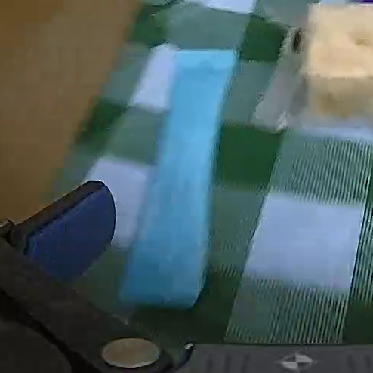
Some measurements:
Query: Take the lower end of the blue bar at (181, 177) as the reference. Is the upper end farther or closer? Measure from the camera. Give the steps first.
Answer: Ends: upper (208, 44); lower (158, 310)
Axis, lower to upper (right, down, forward): (0.16, -0.84, 0.52)
Result: Farther
